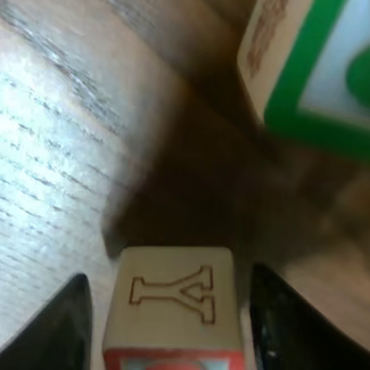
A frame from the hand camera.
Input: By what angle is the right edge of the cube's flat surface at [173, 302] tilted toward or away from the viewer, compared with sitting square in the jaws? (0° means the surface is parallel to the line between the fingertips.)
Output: 5° toward the viewer
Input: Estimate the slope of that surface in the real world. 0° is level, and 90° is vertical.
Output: 79°
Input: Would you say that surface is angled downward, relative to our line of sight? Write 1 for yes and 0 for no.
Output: 0
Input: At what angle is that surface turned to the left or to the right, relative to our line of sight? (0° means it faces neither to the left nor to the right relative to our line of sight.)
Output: 4° to the left
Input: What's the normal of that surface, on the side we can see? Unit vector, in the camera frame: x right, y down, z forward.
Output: x=-0.05, y=-0.71, z=-0.70
